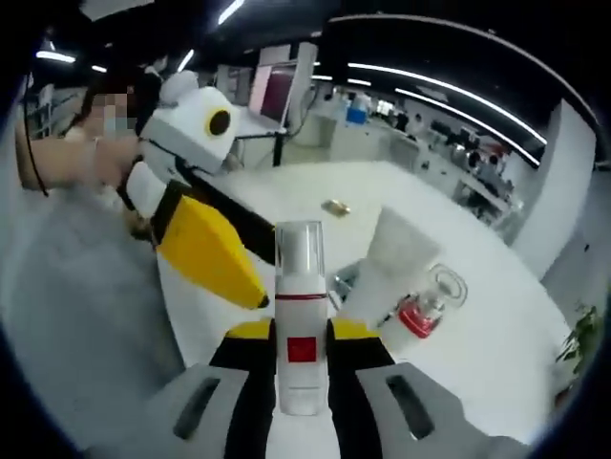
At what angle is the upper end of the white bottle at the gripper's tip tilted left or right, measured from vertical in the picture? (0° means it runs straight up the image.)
Left by 2°.

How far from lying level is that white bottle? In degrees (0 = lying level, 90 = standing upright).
38°.

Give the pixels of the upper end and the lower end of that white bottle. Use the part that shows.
(298,222) and (304,415)

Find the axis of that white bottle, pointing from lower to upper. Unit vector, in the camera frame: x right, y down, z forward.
x=-0.04, y=-0.97, z=0.23

